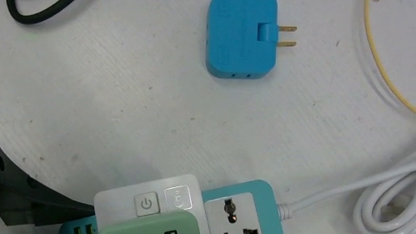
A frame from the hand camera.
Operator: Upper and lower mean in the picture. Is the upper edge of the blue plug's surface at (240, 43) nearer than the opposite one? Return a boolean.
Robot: false
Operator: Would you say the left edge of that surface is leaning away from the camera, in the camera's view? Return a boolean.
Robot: false
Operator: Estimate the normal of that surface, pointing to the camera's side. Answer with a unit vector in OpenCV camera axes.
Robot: [0.14, -0.19, -0.97]
